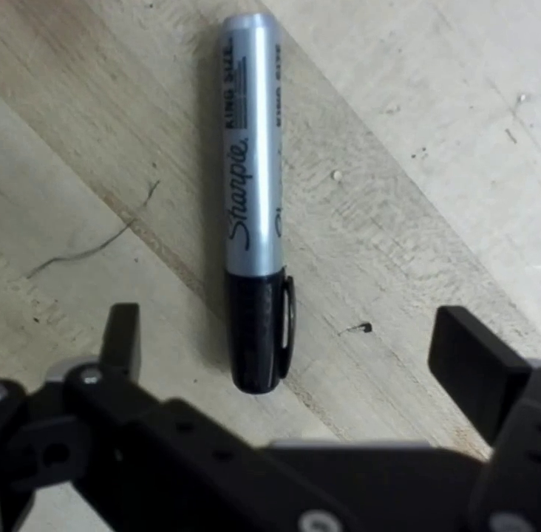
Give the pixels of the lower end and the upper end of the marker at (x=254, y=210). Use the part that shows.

(x=263, y=393) and (x=245, y=14)

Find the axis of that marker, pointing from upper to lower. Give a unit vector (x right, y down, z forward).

[0.04, 0.96, 0.28]

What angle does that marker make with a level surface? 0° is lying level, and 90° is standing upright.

0 degrees

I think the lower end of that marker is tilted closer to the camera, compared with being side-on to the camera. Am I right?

no

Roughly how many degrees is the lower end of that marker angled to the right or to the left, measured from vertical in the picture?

to the right by 3 degrees

